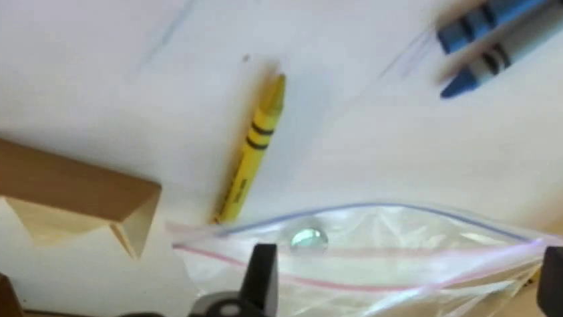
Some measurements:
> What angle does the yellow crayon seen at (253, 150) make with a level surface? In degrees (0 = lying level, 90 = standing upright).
1 degree
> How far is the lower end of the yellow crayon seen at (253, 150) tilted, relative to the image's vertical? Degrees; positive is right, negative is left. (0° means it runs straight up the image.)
-21
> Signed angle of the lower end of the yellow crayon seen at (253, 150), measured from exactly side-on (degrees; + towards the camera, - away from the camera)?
-41
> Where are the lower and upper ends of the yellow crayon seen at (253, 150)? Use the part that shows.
(223, 225) and (282, 74)
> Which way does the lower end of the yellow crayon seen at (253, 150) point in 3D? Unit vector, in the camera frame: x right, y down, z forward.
x=-0.32, y=0.70, z=0.64
